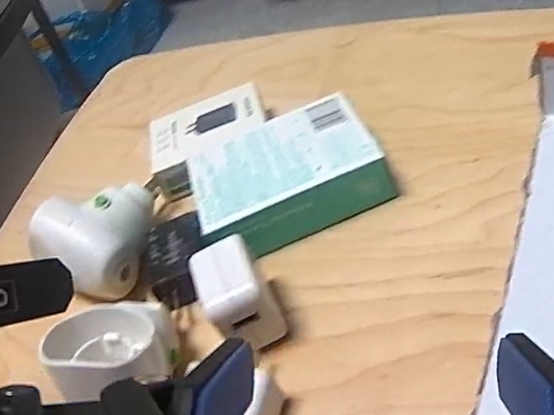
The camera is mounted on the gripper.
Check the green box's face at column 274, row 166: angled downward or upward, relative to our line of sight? Up.
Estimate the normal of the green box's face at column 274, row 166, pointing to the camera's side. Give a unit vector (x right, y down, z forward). [-0.31, -0.67, -0.67]
